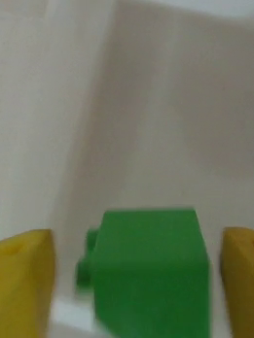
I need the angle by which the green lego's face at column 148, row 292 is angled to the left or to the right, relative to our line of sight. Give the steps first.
Normal (right, down, forward): x=-0.14, y=0.23, z=-0.96
Result: 6 degrees to the left.
